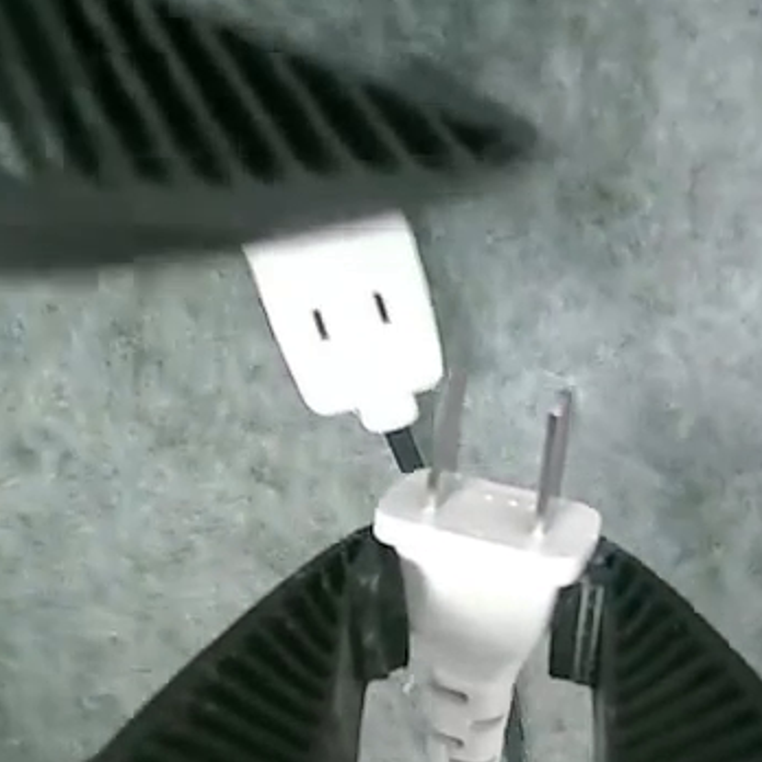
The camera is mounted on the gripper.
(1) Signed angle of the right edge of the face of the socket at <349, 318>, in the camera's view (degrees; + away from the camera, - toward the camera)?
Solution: 1
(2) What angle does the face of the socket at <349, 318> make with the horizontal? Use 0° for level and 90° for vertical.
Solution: 5 deg.
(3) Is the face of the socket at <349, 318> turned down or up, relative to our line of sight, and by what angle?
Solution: 17 deg down.
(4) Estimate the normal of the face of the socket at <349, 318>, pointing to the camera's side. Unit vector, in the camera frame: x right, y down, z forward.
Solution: [0.05, 0.35, -0.94]
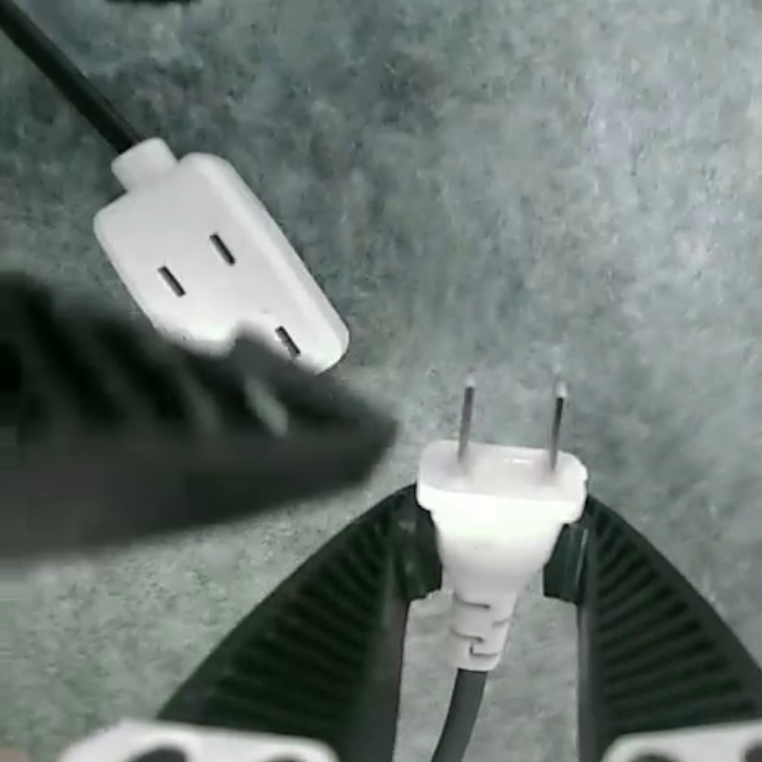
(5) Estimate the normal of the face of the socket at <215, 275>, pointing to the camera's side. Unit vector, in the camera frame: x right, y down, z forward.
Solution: [-0.06, 0.16, -0.99]
